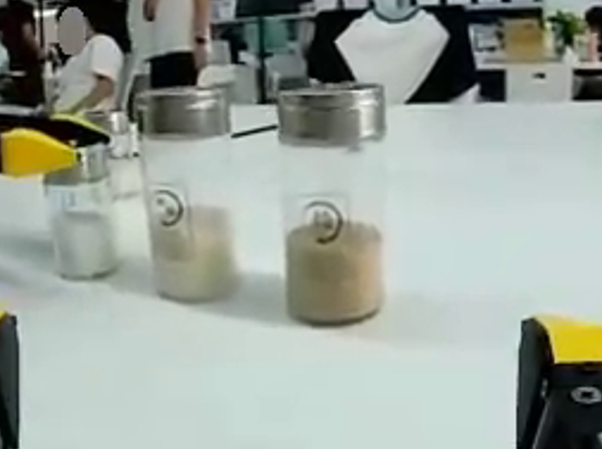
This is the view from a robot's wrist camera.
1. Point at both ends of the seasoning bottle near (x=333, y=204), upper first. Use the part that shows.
(x=335, y=84) and (x=329, y=324)
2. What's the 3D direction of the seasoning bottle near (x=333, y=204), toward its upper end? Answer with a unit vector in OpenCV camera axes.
[0.00, -0.93, -0.37]
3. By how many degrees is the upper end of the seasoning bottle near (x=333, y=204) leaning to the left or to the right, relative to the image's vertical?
1 degree to the right
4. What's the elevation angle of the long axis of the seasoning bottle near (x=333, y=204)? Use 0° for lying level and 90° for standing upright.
87 degrees
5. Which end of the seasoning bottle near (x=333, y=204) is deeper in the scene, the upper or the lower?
The lower end
